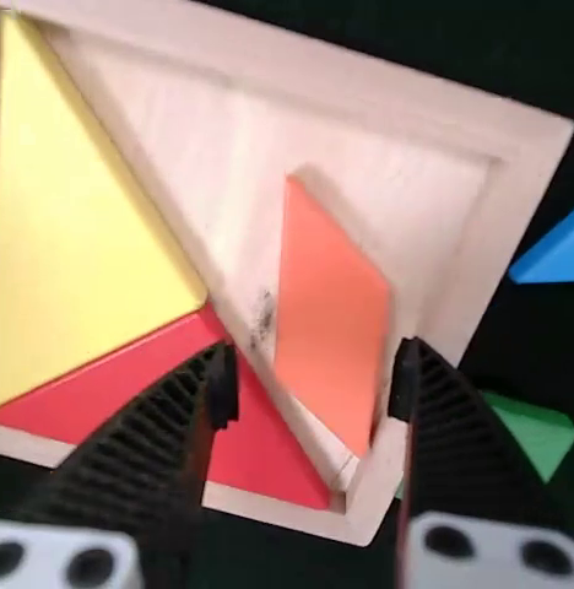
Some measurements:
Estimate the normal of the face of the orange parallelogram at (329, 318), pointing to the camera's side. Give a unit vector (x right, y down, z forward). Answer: x=-0.33, y=0.40, z=-0.86
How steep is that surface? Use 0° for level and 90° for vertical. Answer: 17°
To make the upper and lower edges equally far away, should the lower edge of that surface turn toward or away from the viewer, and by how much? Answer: Turn it toward the viewer by 27°
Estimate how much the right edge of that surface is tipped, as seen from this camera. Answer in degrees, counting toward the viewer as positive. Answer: 17
